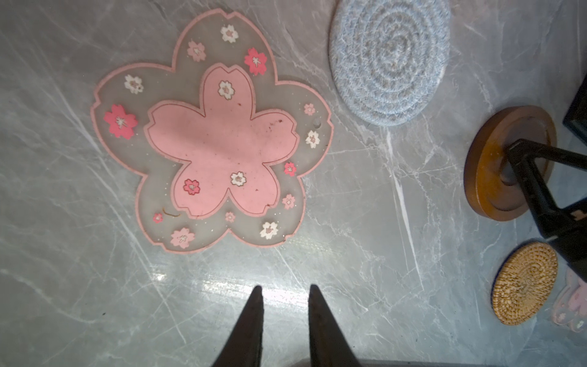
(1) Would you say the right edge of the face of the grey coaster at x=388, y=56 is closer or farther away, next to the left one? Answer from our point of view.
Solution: farther away
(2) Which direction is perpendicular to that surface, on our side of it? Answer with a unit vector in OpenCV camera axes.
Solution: x=0.27, y=0.22, z=-0.94
